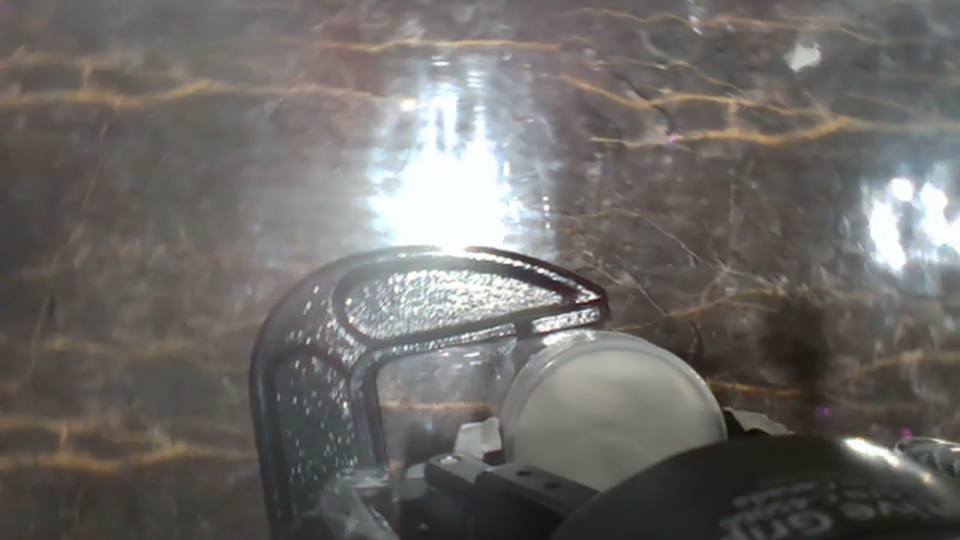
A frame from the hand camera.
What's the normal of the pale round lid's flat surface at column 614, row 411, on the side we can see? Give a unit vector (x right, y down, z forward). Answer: [-0.06, -0.01, -1.00]
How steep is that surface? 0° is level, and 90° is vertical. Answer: 4 deg
